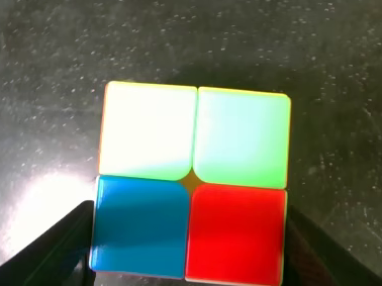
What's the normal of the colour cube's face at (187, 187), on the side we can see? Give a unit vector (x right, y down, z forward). (-0.01, -0.01, -1.00)
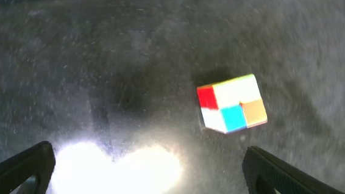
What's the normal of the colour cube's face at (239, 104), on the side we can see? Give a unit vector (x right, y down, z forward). (0.24, -0.07, -0.97)
